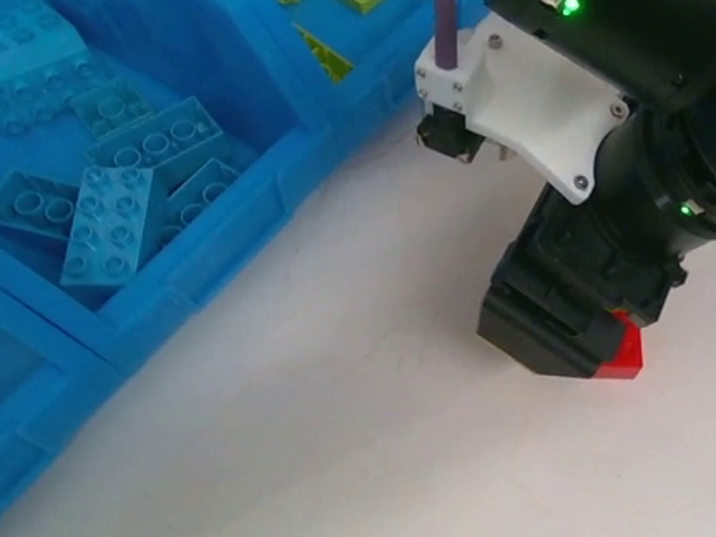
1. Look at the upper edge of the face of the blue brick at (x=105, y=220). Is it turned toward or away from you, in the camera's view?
away from me
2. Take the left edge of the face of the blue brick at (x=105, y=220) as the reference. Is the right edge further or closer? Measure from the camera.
closer
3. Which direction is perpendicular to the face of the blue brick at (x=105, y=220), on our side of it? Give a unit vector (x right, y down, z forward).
(-0.09, -0.48, -0.87)
